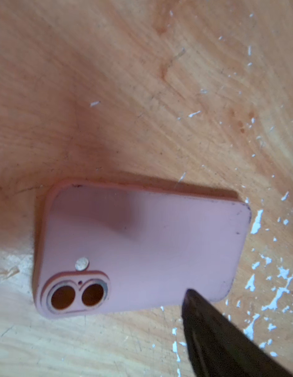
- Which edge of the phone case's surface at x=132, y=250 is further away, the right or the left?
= Right
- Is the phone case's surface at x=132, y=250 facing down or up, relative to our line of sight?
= Down
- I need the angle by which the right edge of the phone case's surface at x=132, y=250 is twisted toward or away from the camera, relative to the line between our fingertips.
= Away by 17°
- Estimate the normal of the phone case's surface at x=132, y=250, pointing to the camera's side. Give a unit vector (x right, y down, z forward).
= [0.59, 0.23, -0.78]
